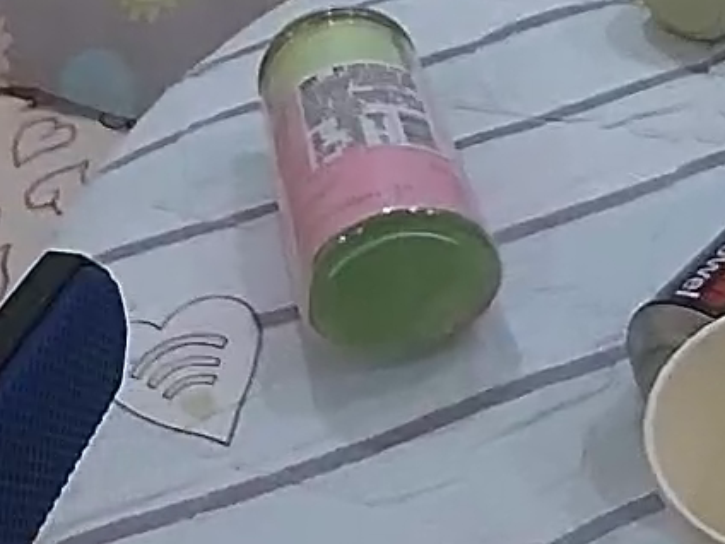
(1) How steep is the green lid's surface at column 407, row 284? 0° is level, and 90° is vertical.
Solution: 87°
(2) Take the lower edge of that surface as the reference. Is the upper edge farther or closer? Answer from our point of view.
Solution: closer
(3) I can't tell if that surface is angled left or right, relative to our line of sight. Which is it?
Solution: right
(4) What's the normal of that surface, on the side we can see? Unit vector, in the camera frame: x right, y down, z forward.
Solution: (0.20, 0.62, -0.76)
